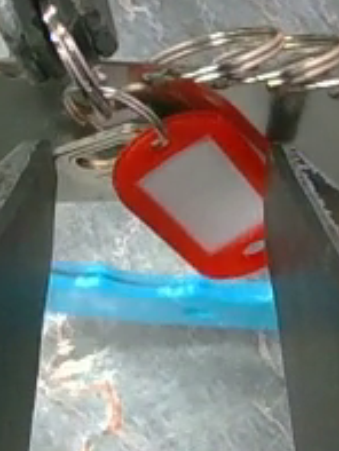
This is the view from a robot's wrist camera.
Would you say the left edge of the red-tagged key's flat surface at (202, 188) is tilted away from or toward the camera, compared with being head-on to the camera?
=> Toward.
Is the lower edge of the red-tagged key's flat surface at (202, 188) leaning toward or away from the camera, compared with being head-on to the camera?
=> Away.
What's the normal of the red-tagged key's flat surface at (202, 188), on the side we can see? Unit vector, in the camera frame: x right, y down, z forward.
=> [0.11, 0.78, -0.62]
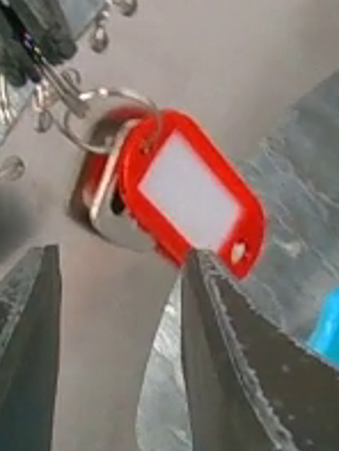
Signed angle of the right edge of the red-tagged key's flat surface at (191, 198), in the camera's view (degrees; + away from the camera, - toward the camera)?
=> 42
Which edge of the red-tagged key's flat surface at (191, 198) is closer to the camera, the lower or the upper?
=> Upper.
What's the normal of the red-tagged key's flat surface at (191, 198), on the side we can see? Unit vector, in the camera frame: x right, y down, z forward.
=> [0.63, 0.29, -0.72]
